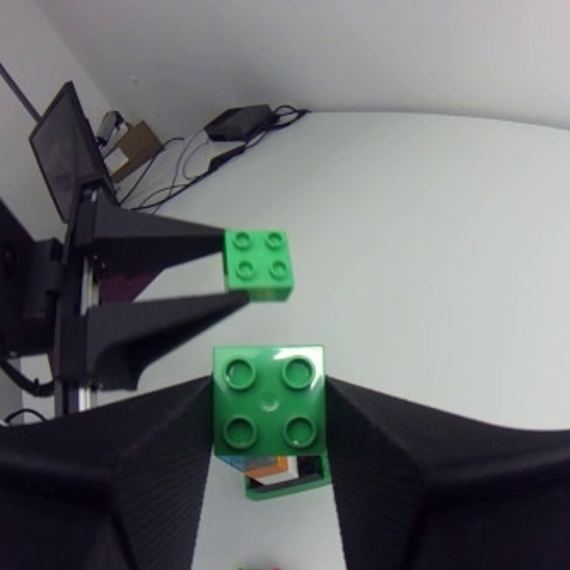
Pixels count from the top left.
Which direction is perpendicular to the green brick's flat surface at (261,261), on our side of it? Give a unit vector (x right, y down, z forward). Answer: [0.18, -0.45, -0.88]
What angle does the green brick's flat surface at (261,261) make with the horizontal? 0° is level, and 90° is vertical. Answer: 42°
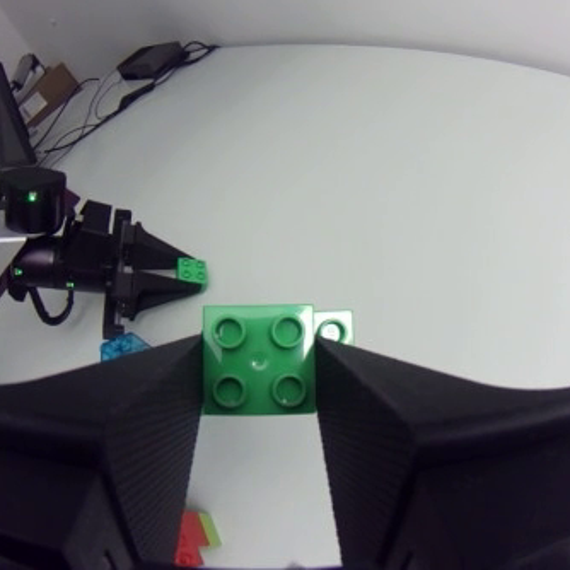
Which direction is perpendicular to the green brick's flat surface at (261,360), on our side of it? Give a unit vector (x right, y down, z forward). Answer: [0.09, -0.06, -0.99]
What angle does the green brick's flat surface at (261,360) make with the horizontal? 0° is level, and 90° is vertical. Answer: 38°
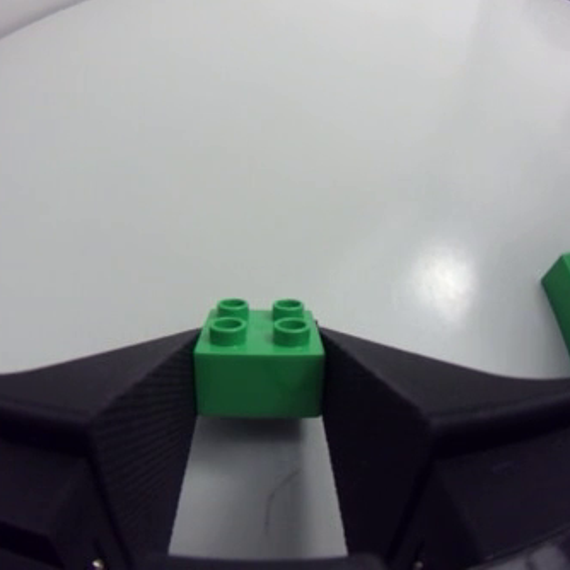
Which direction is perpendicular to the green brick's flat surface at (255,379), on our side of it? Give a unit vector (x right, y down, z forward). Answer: [0.03, 0.30, -0.95]
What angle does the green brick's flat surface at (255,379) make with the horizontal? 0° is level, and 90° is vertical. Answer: 49°
